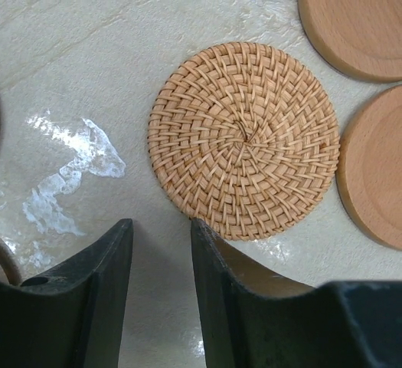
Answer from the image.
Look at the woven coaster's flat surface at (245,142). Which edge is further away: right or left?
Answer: Right.
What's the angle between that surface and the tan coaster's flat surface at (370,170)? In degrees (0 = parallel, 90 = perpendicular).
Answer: 4°.
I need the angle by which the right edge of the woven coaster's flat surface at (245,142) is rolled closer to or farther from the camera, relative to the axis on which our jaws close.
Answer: Farther by 2°.
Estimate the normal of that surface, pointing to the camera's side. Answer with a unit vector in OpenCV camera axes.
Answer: x=0.16, y=-0.03, z=-0.99
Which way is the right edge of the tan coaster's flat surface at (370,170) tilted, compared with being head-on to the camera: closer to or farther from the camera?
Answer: Farther.
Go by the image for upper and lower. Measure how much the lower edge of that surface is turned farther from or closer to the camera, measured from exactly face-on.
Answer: Closer by 2°.
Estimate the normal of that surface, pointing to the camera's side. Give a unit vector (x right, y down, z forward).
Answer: x=0.21, y=0.00, z=-0.98
